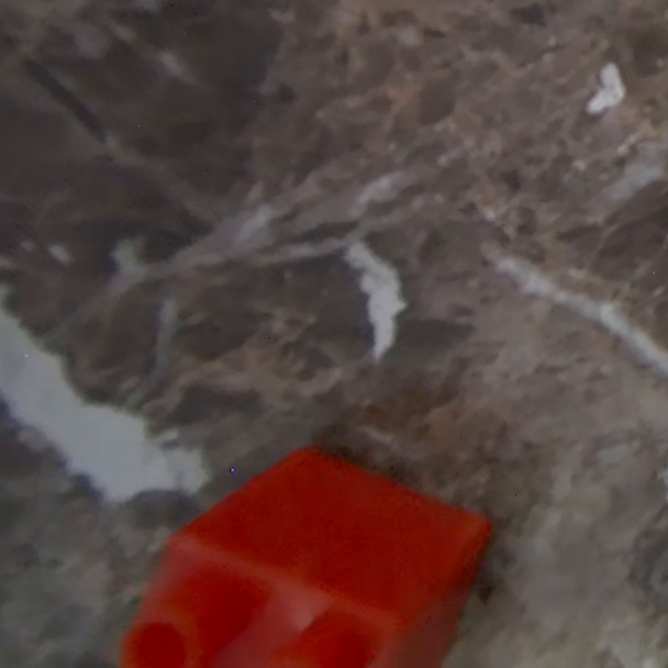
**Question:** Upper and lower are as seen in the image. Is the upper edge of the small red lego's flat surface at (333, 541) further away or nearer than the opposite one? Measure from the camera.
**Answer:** Further away.

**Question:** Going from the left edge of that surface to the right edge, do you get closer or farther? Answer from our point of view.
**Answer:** Farther.

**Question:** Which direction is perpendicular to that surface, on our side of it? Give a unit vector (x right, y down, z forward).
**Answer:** (0.19, -0.84, -0.51)

